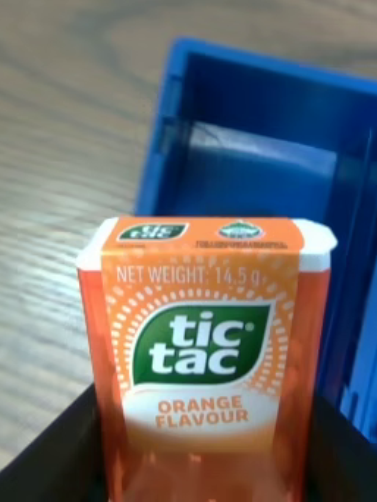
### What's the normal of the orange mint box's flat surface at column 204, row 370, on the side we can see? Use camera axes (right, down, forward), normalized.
x=-0.05, y=0.27, z=-0.96

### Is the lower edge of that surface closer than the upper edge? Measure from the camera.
no

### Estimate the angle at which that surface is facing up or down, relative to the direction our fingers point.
12 degrees up

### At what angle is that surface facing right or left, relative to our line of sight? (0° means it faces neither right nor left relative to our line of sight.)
1 degree left

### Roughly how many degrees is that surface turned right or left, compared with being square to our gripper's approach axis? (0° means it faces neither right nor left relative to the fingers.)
2 degrees right

